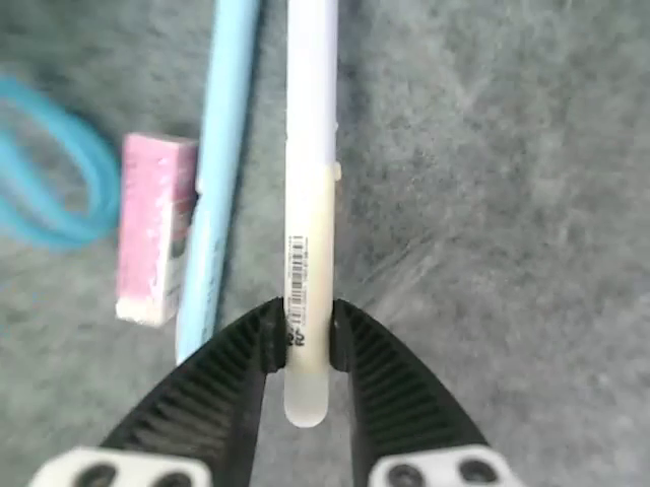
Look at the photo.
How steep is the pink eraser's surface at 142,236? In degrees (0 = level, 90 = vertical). 4 degrees
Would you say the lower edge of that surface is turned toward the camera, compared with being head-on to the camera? No
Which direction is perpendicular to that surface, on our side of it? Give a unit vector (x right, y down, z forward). (0.01, 0.27, -0.96)
